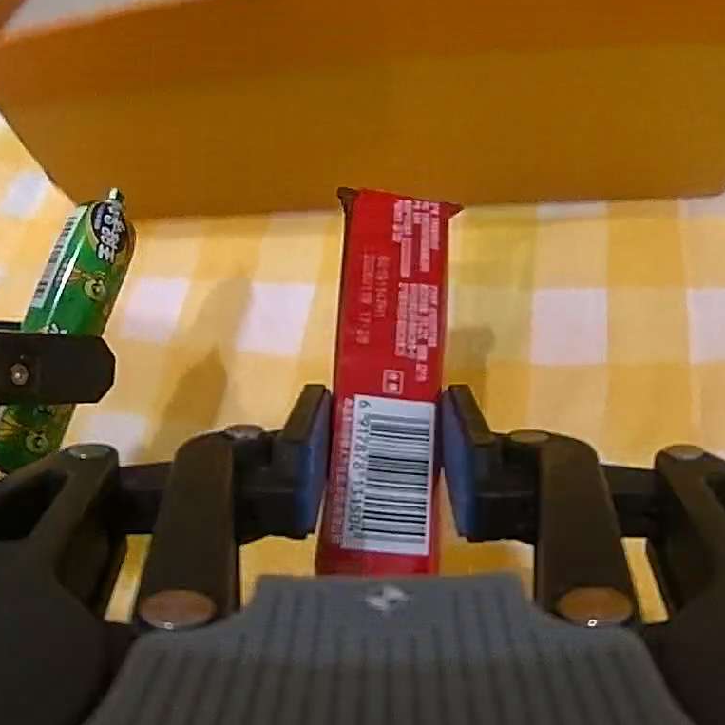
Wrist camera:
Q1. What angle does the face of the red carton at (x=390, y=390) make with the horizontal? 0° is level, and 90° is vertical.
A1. 19 degrees

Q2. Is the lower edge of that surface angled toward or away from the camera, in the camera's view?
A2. Toward

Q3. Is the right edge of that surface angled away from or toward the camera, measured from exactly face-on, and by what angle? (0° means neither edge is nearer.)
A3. 4 degrees away

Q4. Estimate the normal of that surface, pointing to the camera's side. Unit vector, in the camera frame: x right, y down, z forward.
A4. [0.03, -0.27, -0.96]

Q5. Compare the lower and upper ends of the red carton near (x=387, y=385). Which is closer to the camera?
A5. Lower

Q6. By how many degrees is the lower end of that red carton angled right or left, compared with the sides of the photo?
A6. 2 degrees left

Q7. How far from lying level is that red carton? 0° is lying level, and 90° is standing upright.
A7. 10 degrees

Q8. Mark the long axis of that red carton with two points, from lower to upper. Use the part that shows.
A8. (x=379, y=576) and (x=395, y=192)

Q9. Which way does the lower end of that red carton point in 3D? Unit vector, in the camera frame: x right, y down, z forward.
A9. [-0.05, 0.96, -0.27]

